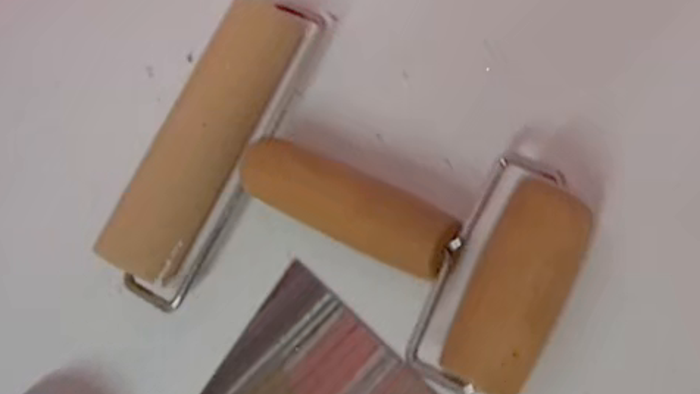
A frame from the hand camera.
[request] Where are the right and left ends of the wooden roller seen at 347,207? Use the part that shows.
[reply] 449,257 and 243,156
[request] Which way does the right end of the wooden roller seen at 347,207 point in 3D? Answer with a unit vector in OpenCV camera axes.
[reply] (0.72, 0.34, -0.60)
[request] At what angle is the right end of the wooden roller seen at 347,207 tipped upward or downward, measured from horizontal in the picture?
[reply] 26° down
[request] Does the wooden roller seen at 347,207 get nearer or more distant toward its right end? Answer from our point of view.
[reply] nearer
